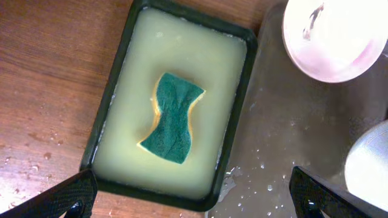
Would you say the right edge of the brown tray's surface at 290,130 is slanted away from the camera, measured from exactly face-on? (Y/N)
Y

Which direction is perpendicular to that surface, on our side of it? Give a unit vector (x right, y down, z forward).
x=0.16, y=-0.05, z=-0.99

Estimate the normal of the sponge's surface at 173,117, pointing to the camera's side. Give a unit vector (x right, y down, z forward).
x=0.08, y=0.07, z=-0.99

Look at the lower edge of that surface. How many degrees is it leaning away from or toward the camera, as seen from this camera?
6° away

